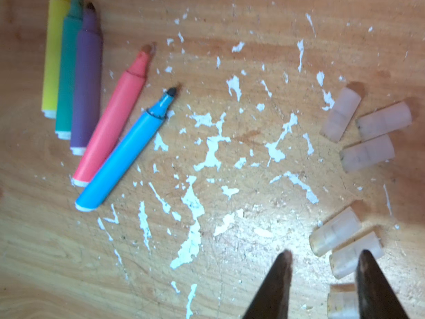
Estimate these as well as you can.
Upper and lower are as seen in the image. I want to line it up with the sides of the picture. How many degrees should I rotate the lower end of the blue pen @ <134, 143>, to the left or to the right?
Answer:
turn it to the right by 38°
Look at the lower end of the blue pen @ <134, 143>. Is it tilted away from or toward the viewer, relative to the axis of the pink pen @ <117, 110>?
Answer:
away from the viewer
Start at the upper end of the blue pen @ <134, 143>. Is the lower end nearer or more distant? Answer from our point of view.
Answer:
more distant
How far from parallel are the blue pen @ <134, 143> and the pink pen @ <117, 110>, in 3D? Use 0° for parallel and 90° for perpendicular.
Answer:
13°
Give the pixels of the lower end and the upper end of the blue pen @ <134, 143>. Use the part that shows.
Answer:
<81, 211> and <176, 88>
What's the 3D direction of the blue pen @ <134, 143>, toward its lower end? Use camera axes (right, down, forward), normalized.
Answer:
(-0.55, 0.72, 0.41)
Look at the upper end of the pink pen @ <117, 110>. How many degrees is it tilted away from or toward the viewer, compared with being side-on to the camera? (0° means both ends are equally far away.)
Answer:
toward the viewer by 17°
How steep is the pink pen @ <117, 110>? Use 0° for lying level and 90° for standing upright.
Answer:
1°
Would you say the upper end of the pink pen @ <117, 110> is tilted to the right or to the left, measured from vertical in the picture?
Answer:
to the right
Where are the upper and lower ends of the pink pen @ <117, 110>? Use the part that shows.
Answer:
<151, 43> and <80, 186>
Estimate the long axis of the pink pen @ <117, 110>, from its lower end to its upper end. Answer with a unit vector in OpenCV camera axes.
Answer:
(0.41, -0.86, -0.31)
